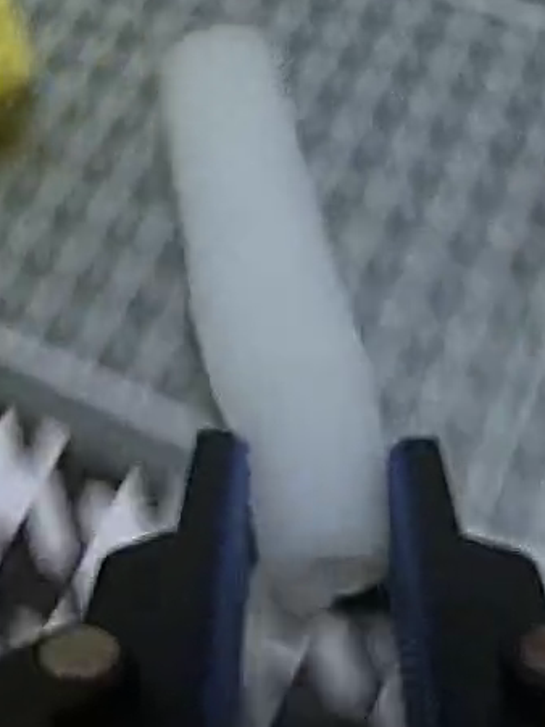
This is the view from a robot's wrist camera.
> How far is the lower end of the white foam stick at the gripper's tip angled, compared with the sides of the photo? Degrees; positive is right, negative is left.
13
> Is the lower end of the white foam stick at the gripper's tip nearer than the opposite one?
Yes.
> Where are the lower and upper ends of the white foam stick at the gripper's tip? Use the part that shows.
(345,603) and (210,29)
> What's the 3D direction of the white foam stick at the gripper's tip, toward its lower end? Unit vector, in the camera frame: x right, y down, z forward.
[0.20, 0.87, -0.45]
